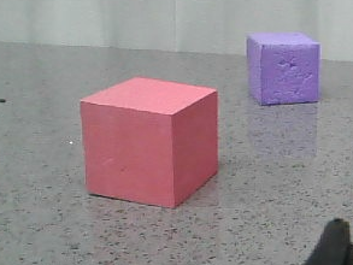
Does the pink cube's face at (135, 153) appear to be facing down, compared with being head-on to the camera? yes
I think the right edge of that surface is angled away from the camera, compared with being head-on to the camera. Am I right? no
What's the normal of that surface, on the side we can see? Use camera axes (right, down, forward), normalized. [-0.50, 0.32, -0.80]
